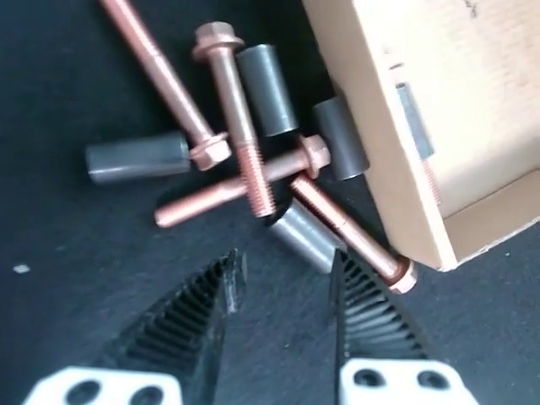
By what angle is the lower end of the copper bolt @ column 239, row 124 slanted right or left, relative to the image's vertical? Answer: right by 16°
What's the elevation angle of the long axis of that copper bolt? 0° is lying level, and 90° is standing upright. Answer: 1°
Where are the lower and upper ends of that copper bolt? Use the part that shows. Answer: column 265, row 216 and column 210, row 22
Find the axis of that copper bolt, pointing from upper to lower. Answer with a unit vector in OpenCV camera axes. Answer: (0.27, 0.95, 0.15)
